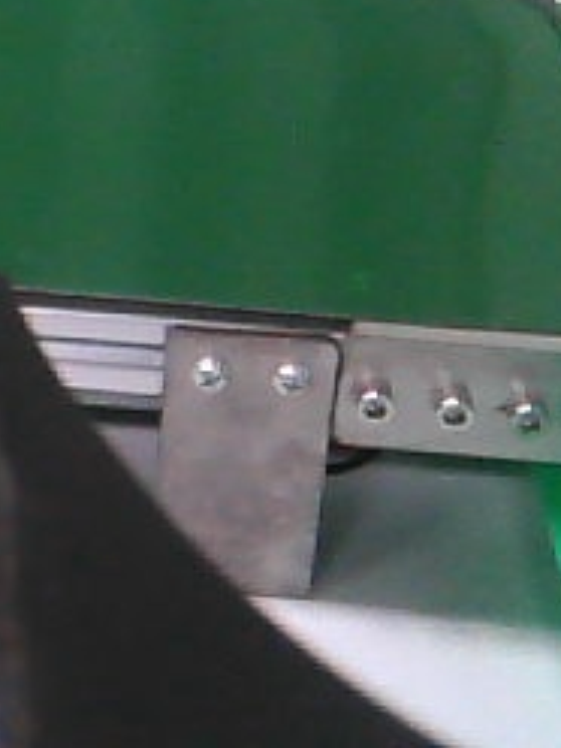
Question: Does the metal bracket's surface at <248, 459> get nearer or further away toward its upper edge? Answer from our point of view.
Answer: Nearer

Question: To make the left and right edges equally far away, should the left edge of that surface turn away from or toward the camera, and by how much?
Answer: Turn it away from the camera by 4°

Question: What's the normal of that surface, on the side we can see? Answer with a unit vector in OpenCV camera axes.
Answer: x=0.07, y=0.64, z=-0.76

